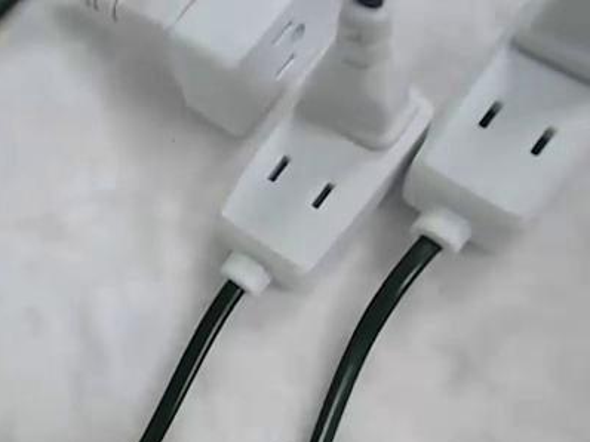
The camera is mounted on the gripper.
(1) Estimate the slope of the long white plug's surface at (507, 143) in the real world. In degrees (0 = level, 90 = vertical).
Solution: 9°
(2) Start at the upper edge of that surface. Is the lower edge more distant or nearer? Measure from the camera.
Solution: Nearer
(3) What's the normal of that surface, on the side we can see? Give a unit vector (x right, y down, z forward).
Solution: [-0.11, -0.25, -0.96]
